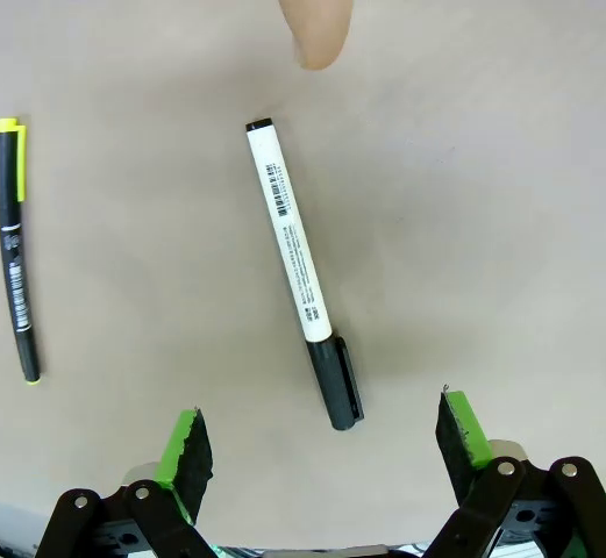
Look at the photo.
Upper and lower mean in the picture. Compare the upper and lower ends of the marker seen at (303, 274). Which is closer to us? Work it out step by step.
Ends: upper (255, 121); lower (349, 428)
Axis, lower to upper (right, down, forward): x=-0.28, y=-0.91, z=-0.32
Result: The upper end.

